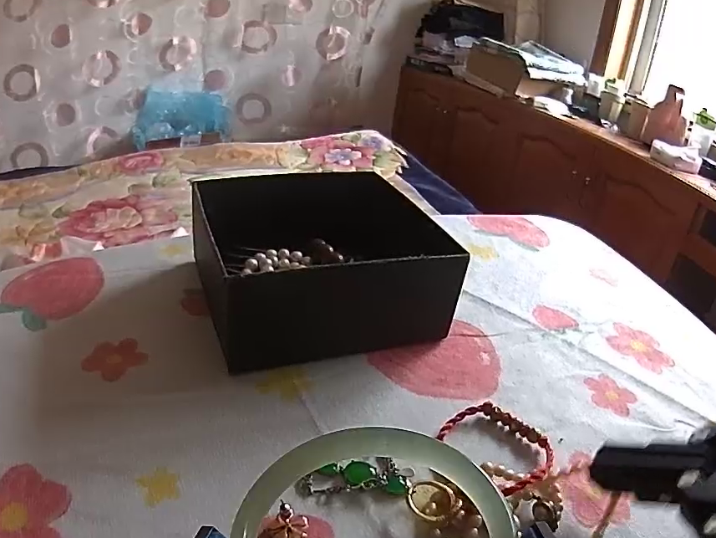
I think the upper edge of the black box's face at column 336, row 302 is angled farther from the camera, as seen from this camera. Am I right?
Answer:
No
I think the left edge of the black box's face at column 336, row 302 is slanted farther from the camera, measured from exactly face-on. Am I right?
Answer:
No
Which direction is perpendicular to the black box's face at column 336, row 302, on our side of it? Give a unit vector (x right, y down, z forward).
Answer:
[0.38, 0.49, -0.78]
